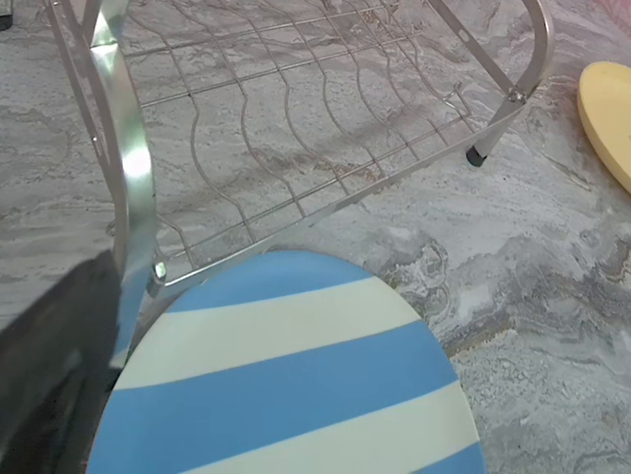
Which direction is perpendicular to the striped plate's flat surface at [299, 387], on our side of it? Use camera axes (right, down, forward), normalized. (0.35, -0.42, -0.83)
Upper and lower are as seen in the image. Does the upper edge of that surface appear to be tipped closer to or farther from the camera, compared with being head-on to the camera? Farther from the camera.
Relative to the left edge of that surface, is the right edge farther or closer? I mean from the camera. Farther.
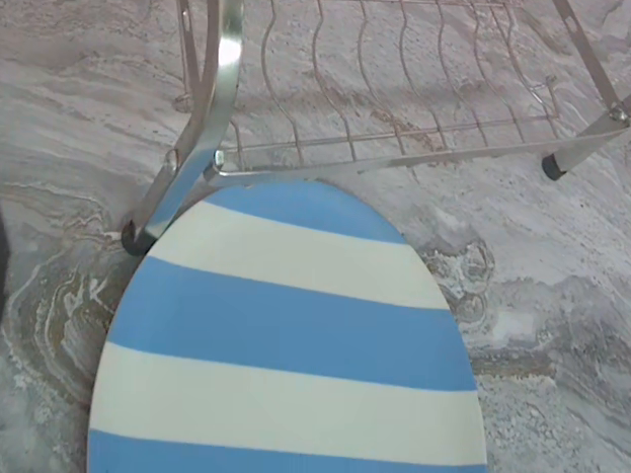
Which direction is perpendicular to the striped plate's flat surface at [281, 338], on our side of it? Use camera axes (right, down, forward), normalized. (0.45, -0.26, -0.85)
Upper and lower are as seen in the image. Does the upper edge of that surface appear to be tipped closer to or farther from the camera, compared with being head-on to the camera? Farther from the camera.
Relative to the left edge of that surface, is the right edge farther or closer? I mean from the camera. Farther.
